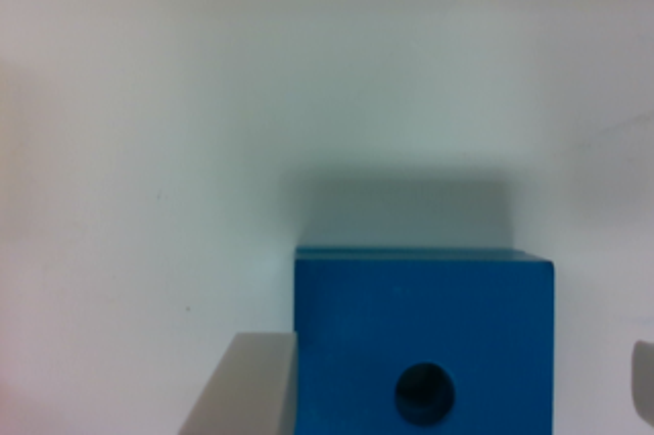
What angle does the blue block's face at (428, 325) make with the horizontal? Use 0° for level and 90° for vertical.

0 degrees

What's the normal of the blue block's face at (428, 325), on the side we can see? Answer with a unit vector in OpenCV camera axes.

x=0.05, y=0.05, z=-1.00

